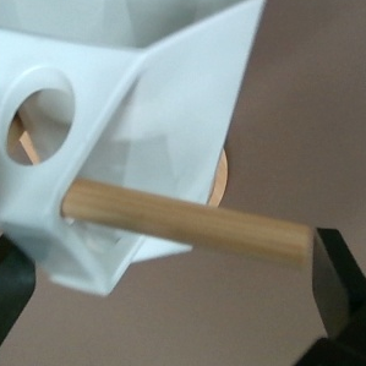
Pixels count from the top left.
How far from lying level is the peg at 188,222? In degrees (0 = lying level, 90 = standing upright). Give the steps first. Ends: left 64,195; right 314,250
Axis, right to left (right, down, forward): (-0.96, -0.20, 0.21)
Up: (0.11, 0.40, -0.91)
Result: 22°
